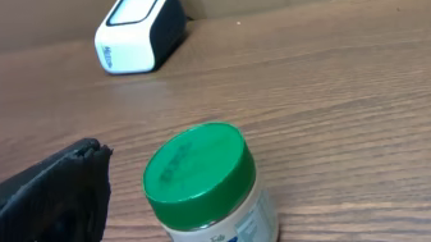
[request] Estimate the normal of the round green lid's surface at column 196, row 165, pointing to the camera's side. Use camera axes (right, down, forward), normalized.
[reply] x=-0.36, y=-0.75, z=-0.56
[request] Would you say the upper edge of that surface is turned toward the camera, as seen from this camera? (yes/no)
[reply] no
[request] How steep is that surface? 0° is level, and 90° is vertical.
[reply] 1°
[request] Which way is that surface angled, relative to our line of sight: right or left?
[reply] left
